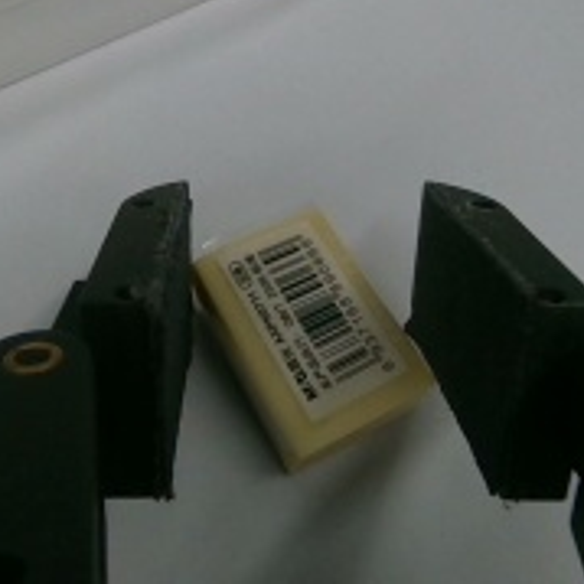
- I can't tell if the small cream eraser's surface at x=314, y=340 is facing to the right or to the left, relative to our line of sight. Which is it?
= to the right
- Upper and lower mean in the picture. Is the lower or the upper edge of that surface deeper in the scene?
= the upper edge
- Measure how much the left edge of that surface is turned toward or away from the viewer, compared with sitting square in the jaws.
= 6 degrees toward the viewer
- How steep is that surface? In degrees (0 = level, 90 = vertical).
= 1 degree
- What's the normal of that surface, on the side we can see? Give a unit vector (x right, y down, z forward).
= [0.16, -0.43, -0.89]
